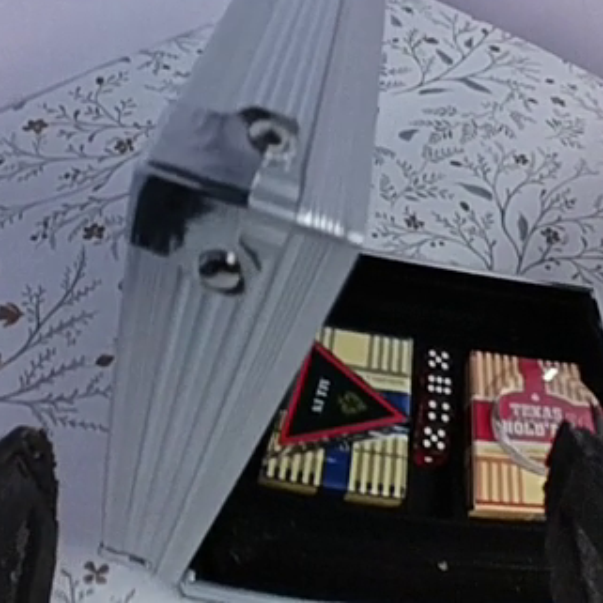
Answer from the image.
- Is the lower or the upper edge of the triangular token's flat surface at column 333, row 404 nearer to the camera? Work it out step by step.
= Normal (right, down, forward): (0.13, -0.62, -0.77)
Result: the lower edge
